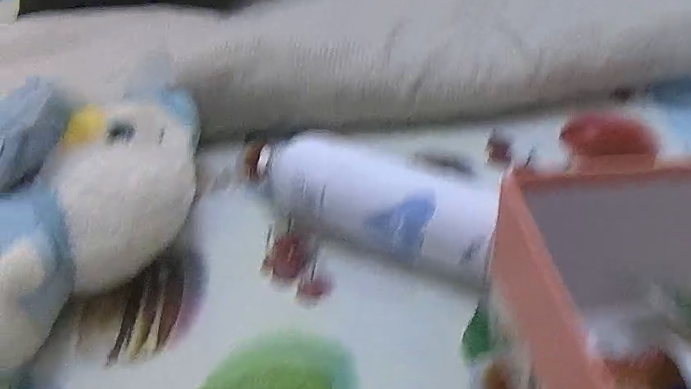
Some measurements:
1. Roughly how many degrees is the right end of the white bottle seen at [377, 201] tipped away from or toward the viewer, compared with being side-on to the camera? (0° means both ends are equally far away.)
27° toward
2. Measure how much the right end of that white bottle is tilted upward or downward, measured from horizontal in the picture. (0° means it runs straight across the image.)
21° down
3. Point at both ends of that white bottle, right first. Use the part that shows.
[495, 247] and [259, 155]
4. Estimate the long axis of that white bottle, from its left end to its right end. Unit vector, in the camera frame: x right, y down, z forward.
(0.81, 0.32, -0.48)
